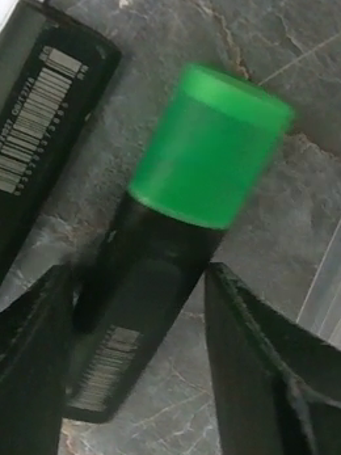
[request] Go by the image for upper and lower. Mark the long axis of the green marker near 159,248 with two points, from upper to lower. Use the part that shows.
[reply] 242,80 and 74,420
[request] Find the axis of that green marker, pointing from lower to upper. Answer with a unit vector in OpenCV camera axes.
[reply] [0.41, -0.82, -0.39]
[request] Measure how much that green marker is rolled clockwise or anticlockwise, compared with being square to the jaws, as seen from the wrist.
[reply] 25° clockwise
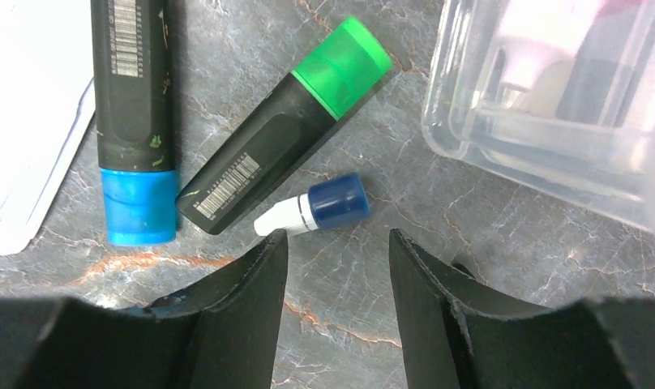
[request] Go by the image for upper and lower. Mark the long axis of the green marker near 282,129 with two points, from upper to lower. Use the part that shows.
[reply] 373,35 and 193,222
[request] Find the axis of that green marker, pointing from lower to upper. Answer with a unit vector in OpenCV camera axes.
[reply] [0.71, -0.69, -0.16]
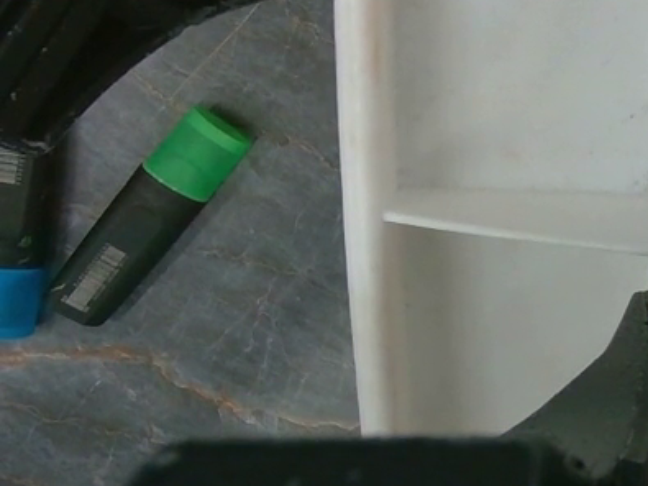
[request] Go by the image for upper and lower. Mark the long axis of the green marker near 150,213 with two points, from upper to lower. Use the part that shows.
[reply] 223,118 and 69,318
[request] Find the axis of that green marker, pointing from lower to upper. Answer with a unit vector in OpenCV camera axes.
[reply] [0.53, -0.76, -0.37]
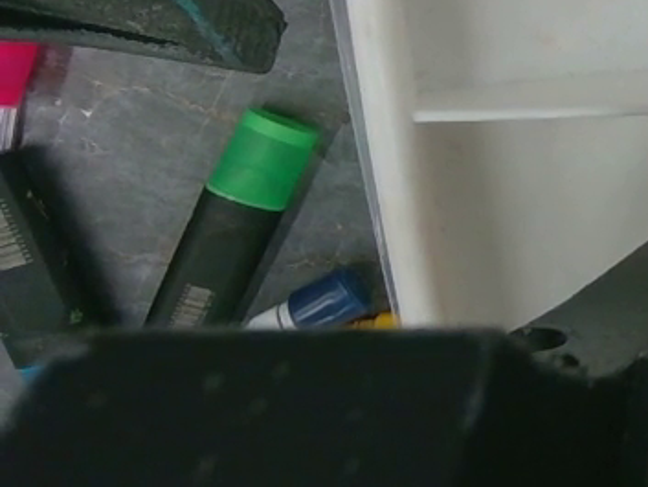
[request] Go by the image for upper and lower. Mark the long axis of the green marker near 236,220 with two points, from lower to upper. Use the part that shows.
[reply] 187,332 and 282,117
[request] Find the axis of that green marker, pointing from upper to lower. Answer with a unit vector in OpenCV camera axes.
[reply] [-0.32, 0.88, 0.35]
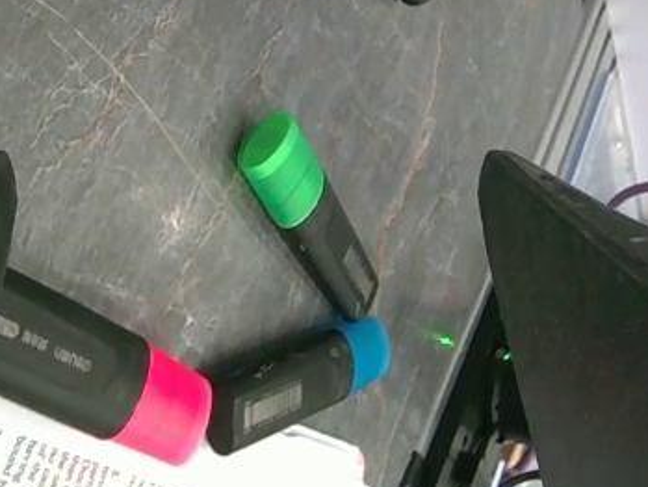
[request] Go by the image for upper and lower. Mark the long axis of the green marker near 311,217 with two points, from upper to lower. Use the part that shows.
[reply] 258,122 and 366,315
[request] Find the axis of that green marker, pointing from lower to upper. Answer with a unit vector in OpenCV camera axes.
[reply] [-0.31, -0.55, -0.77]
